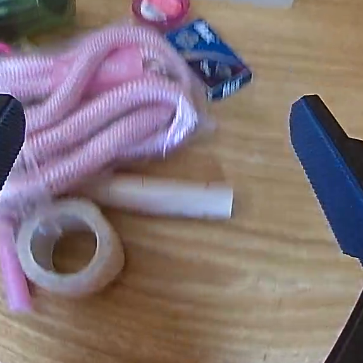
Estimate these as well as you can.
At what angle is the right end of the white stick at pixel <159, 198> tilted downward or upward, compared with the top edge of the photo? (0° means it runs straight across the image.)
7 deg downward
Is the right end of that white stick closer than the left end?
Yes
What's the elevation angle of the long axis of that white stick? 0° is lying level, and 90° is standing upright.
0 deg
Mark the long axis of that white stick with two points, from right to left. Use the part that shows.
<233, 205> and <85, 186>
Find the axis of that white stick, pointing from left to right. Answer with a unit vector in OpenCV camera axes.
x=0.99, y=0.11, z=-0.09
